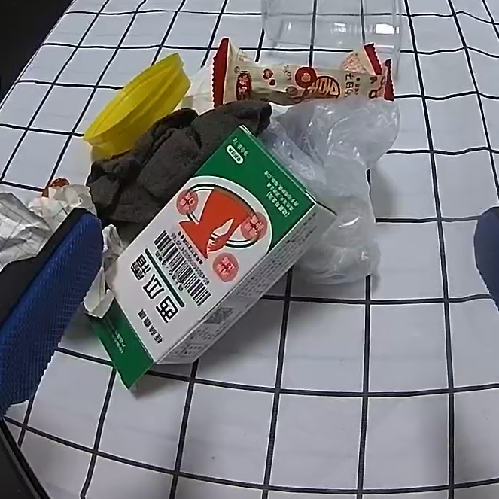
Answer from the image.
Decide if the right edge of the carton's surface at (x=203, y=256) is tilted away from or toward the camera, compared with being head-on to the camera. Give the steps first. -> Normal (right, down, forward): [-0.49, -0.13, -0.86]
Result: toward
